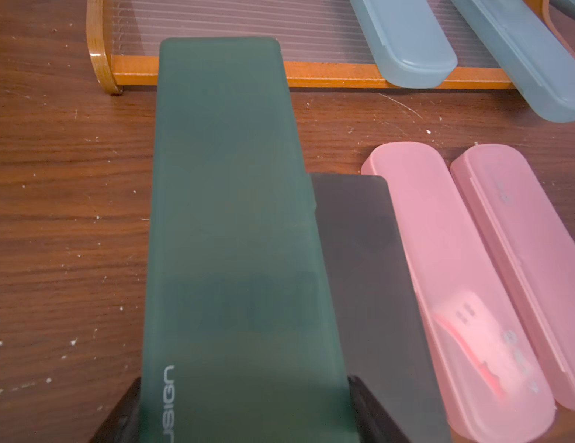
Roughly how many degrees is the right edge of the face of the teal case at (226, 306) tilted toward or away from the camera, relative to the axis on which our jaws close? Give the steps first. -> Normal (right, down, forward): (0.17, -0.47, -0.86)
Line between the fingertips: (0.99, 0.00, 0.10)
Result: away from the camera by 4 deg
